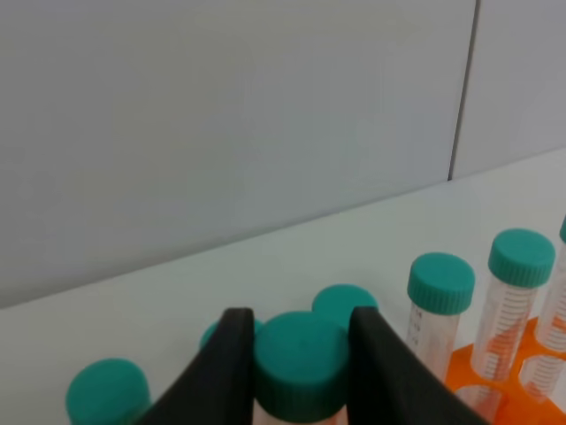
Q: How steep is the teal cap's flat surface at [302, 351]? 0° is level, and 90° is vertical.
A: 5 deg
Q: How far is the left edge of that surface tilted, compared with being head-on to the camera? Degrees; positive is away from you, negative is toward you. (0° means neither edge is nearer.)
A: -5
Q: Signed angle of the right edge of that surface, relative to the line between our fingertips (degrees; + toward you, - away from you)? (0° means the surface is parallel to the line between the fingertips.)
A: -3
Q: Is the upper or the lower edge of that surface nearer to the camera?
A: lower
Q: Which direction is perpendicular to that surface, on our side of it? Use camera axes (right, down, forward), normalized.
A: (0.04, -0.89, -0.46)
